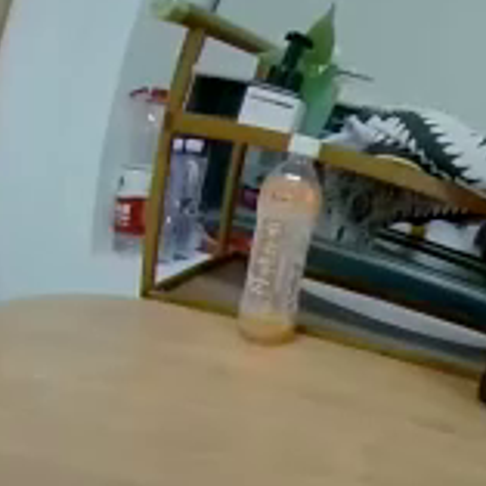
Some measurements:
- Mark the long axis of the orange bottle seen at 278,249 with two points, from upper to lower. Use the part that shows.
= 303,156 and 261,342
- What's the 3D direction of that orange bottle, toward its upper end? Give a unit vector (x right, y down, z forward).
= [0.18, -0.96, -0.20]
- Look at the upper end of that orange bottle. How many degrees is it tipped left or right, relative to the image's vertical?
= right by 13 deg
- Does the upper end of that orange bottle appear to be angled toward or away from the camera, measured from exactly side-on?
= toward
